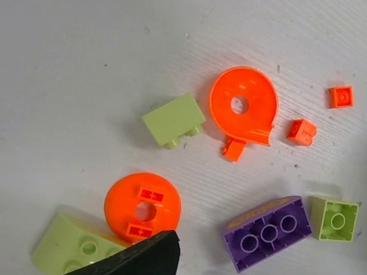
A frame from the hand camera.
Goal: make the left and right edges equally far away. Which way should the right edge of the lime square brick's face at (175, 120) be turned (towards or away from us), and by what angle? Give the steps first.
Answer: Normal (right, down, forward): (0.15, 0.00, -0.99)
Result: Turn it towards us by 7 deg.
